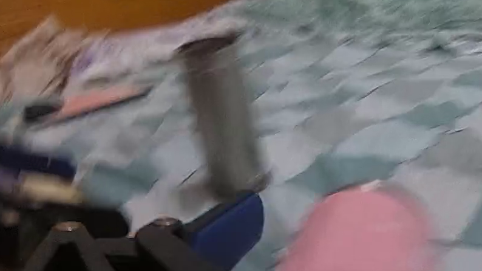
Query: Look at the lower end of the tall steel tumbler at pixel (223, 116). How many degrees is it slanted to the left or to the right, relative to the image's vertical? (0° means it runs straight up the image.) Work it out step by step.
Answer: Ends: lower (241, 195); upper (210, 36)
Result: 11° to the right
